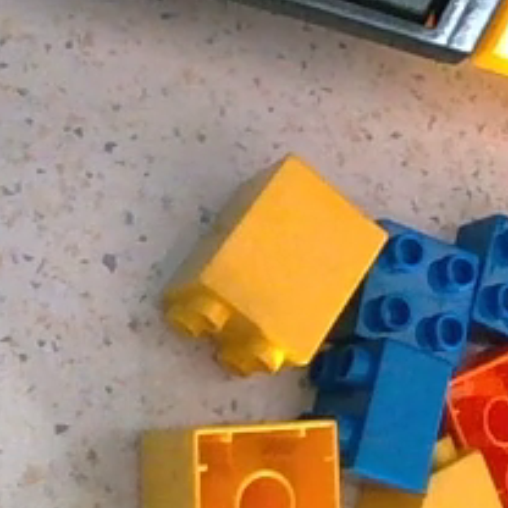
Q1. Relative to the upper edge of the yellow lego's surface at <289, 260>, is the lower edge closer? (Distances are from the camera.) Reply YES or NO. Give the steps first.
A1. Normal (right, down, forward): (0.34, -0.17, -0.92)
Result: YES

